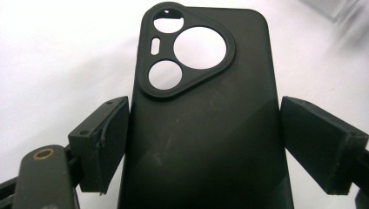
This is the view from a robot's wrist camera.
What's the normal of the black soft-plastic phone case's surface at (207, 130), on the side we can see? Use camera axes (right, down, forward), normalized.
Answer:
(0.02, -0.28, -0.96)
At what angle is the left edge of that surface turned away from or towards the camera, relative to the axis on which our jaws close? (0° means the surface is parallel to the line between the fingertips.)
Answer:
1° towards.
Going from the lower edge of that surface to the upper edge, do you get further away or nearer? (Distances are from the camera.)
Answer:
Further away.
